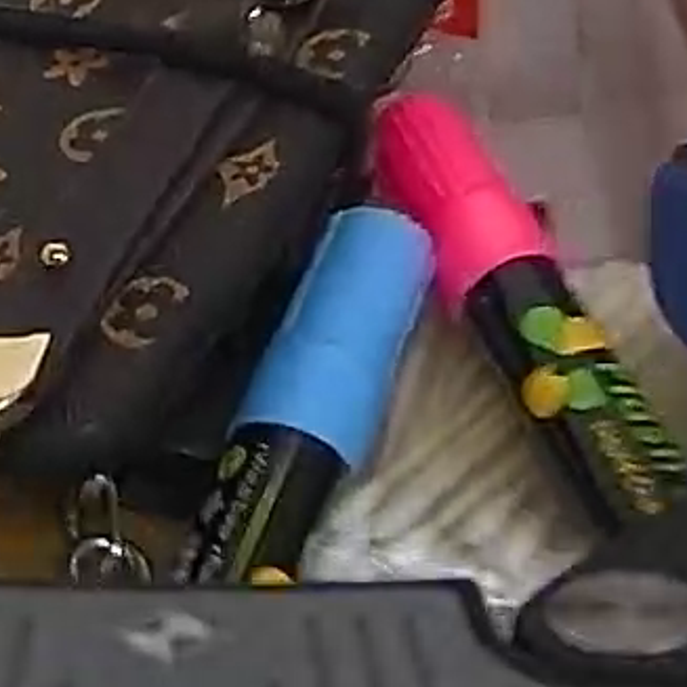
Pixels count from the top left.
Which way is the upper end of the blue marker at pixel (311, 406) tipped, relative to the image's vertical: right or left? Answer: right
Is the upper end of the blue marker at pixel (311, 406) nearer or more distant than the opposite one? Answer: more distant
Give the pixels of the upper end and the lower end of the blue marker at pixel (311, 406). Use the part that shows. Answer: (400, 213) and (218, 596)
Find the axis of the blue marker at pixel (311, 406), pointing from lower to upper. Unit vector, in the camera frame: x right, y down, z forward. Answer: [0.35, -0.78, 0.51]
